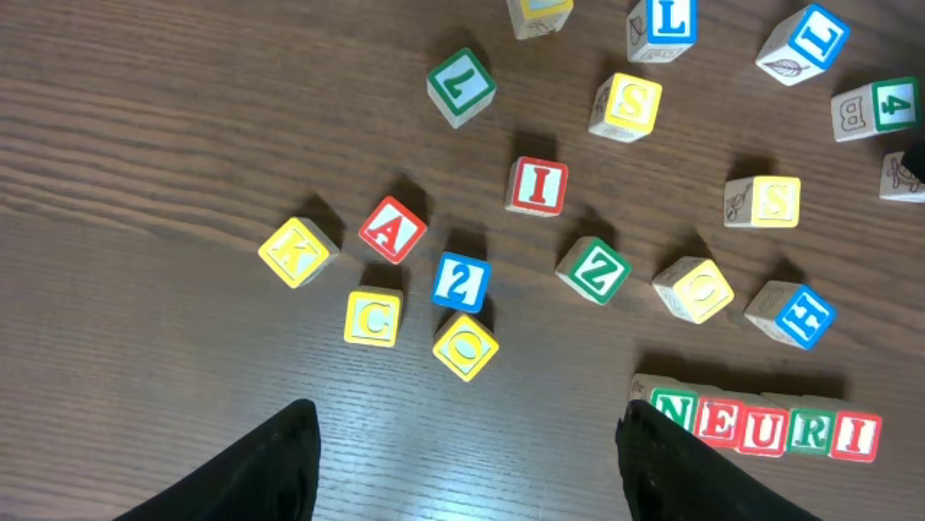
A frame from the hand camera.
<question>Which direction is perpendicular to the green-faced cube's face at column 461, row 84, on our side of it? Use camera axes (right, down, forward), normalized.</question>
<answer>[0.01, 0.07, -1.00]</answer>
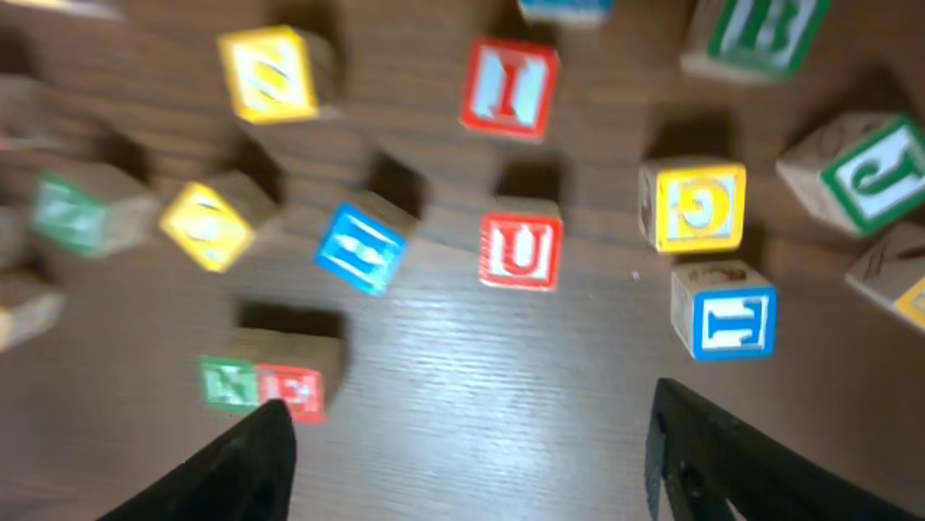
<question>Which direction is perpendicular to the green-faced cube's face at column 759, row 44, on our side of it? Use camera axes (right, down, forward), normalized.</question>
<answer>[-0.13, 0.34, -0.93]</answer>
